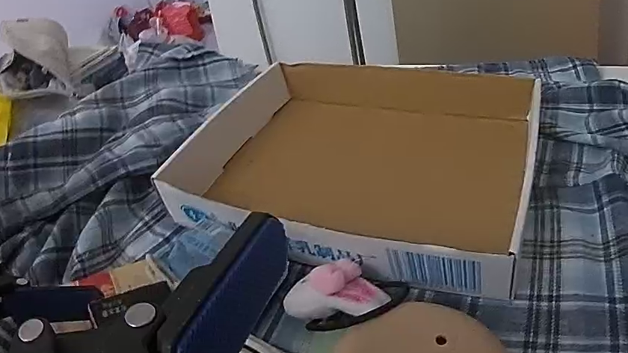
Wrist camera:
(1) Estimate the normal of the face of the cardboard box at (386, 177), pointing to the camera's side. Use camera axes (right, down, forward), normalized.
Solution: (-0.21, -0.77, -0.60)
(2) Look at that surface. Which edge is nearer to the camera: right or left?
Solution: The right edge
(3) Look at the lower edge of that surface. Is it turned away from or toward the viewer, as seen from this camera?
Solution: Toward the viewer
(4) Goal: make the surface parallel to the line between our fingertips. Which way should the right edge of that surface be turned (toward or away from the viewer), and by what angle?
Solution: Turn it away from the viewer by 2 degrees
